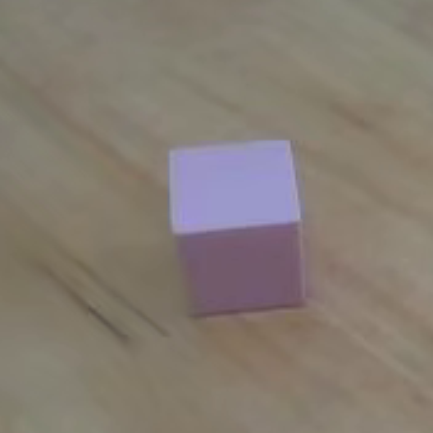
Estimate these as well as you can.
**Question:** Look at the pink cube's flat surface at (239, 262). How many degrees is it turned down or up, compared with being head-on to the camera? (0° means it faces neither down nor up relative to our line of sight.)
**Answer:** 45 deg down

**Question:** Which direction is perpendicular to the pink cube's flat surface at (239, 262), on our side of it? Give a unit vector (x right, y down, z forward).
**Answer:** x=0.04, y=0.68, z=-0.74

